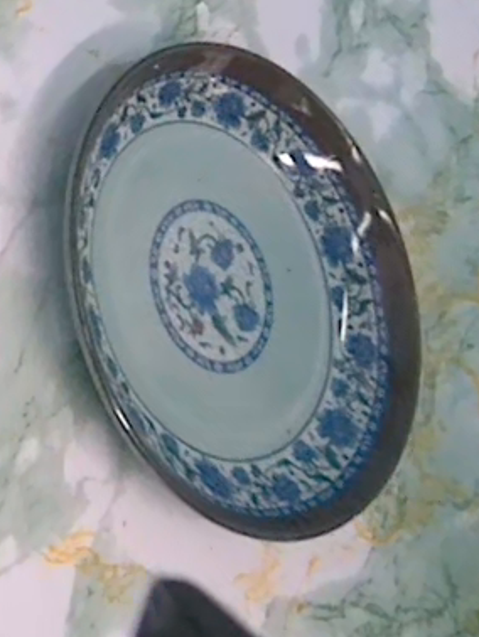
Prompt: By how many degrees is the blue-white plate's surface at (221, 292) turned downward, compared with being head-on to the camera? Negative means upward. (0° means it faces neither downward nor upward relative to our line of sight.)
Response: -9

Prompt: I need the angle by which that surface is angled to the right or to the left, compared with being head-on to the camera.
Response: To the right by 48°.

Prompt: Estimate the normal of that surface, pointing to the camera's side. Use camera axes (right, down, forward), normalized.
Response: (0.75, -0.09, -0.65)

